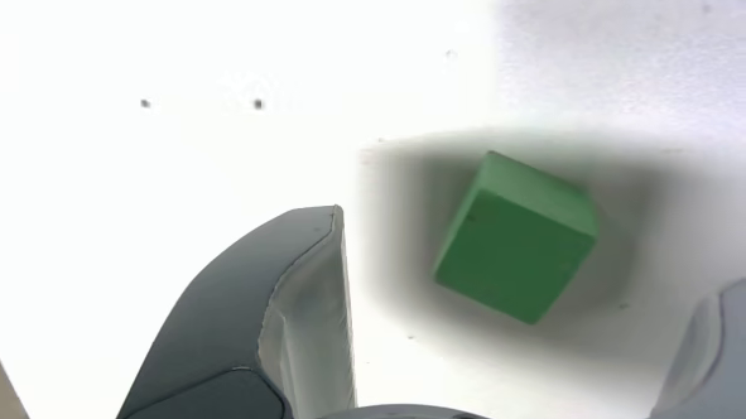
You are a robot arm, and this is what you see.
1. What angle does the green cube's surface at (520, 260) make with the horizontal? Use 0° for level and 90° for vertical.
1°
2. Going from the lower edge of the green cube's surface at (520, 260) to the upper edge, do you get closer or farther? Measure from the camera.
closer
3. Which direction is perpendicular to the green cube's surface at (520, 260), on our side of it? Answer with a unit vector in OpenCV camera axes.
[-0.27, 0.41, -0.87]
